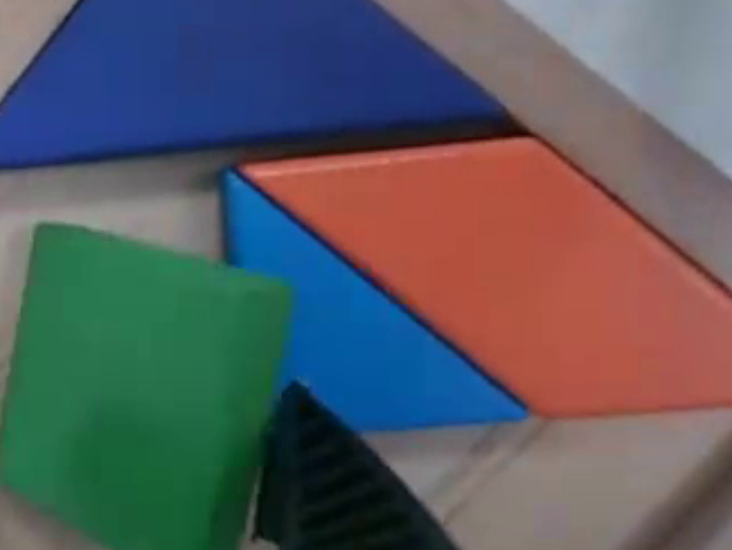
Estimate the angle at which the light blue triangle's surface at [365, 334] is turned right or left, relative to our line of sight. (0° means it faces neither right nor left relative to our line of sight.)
right by 10°
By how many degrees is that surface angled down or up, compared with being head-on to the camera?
down by 11°
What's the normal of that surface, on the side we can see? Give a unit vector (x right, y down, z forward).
[0.17, 0.13, -0.98]
